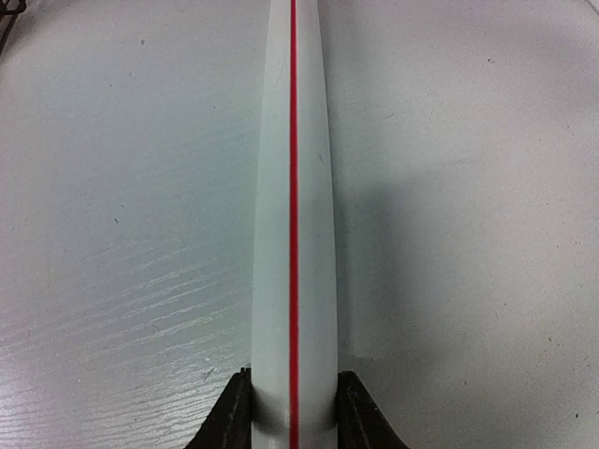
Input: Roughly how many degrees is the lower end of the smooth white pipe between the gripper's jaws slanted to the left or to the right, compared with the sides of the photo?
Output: 0°
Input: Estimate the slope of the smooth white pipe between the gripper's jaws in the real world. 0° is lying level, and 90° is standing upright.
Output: 1°
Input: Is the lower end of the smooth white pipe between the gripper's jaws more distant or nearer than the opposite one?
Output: nearer
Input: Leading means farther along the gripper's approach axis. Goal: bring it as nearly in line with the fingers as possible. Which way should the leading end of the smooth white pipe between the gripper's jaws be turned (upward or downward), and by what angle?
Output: turn it 43° down
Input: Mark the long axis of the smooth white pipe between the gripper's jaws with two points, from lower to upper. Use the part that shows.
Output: (293, 448) and (294, 0)
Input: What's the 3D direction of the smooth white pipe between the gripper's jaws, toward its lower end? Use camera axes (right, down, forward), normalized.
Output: x=0.00, y=0.94, z=-0.35
